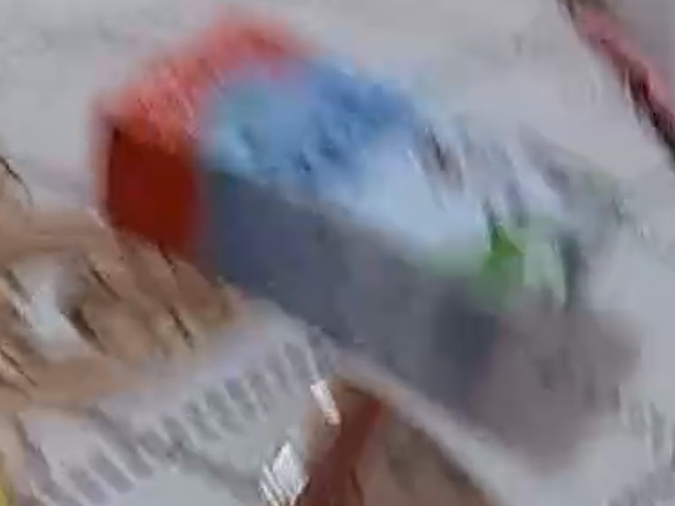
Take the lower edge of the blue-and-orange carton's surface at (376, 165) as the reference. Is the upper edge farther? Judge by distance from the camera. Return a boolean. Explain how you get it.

Normal (right, down, forward): [0.14, -0.72, -0.68]
Result: true

